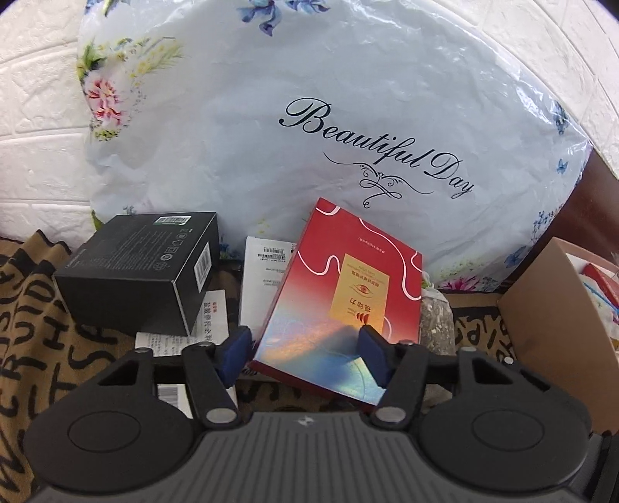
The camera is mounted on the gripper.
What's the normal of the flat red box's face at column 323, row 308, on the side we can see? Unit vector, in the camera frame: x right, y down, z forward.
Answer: [0.43, -0.58, -0.69]
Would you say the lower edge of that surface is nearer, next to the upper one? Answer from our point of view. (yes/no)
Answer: Yes
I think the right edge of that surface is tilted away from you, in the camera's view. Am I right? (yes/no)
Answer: Yes
